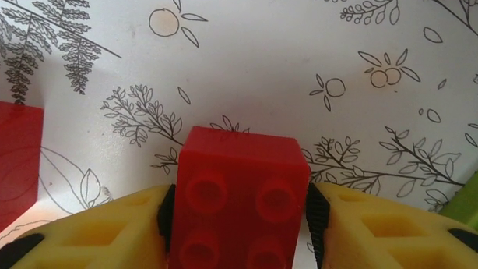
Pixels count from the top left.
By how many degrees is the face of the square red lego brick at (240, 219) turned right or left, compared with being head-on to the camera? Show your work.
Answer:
Normal (right, down, forward): [-0.04, 0.31, -0.95]
Result: left by 3 degrees
